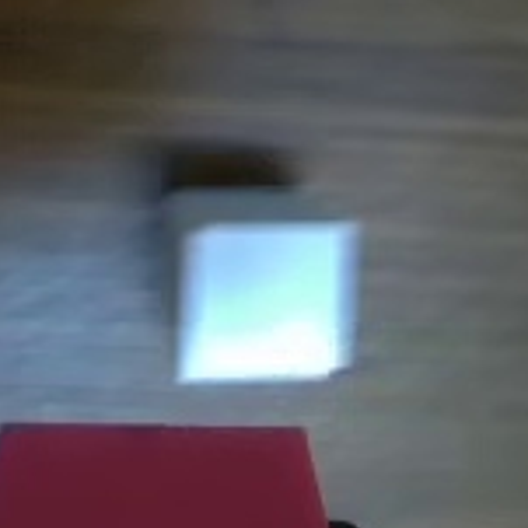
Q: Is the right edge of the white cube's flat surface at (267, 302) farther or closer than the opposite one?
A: farther
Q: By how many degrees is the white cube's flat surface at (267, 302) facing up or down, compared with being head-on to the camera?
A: 18 degrees down
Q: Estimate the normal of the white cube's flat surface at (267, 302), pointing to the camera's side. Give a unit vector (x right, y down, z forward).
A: [0.23, 0.27, -0.94]
